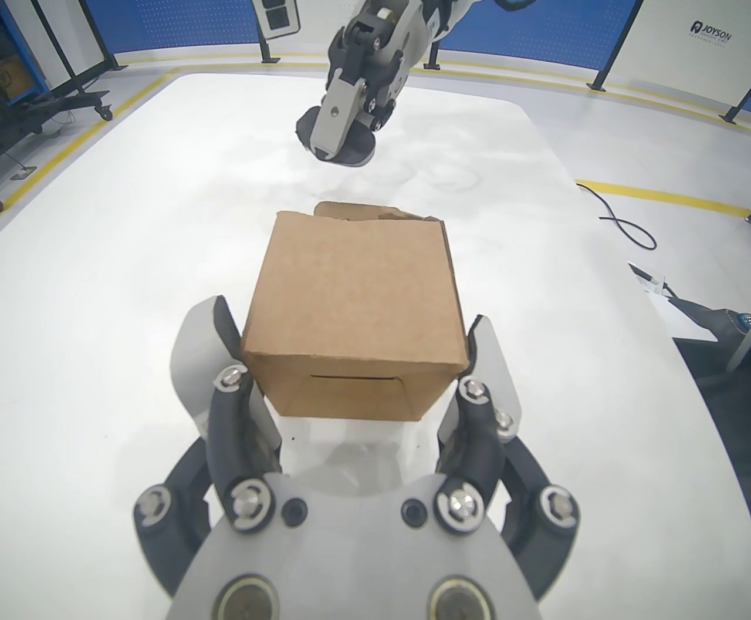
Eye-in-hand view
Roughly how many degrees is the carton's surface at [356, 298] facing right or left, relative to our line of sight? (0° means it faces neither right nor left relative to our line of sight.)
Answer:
right by 3 deg
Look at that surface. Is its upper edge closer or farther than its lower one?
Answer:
farther
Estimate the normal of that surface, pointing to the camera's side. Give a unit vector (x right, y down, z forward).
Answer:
(0.10, -0.58, -0.81)
